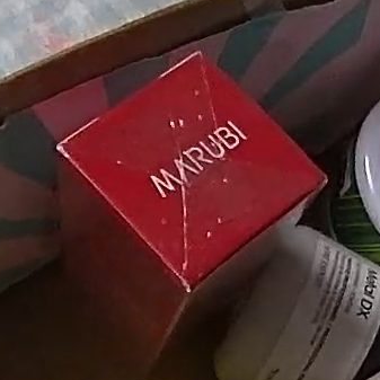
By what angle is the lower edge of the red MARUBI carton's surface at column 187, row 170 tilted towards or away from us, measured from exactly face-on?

27° towards us

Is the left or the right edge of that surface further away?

the right edge

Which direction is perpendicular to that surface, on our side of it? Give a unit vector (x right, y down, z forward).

(0.15, -0.43, -0.89)

